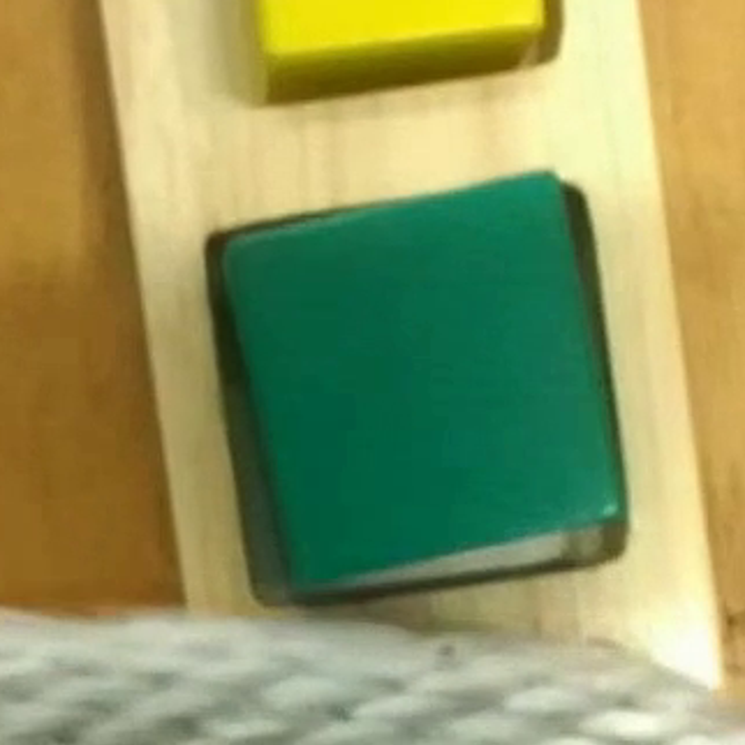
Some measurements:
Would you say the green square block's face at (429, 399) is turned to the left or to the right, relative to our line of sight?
right

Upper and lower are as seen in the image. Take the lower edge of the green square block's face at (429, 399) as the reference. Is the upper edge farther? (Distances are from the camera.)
yep

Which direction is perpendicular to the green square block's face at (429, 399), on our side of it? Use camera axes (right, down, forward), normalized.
[0.13, -0.17, -0.98]

